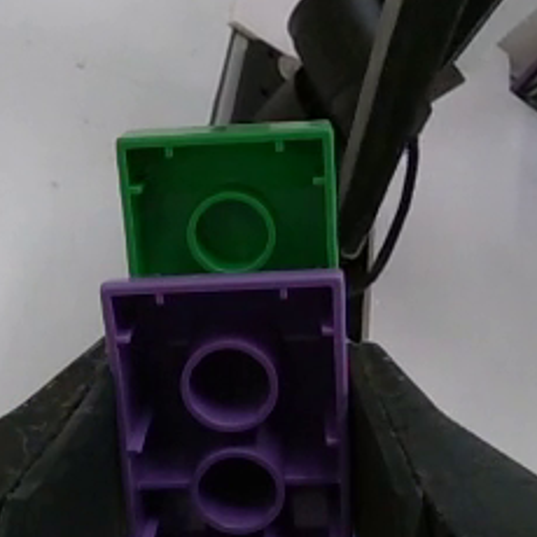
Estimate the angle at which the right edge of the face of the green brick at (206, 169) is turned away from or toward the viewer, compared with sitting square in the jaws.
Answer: Toward by 3°
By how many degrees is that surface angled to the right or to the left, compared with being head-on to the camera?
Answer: Left by 7°
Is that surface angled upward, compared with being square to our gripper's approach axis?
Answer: Yes
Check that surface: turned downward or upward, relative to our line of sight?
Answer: Down
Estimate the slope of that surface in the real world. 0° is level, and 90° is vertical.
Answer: 64°
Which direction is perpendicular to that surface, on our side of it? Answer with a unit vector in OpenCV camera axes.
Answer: [-0.06, 0.34, -0.94]
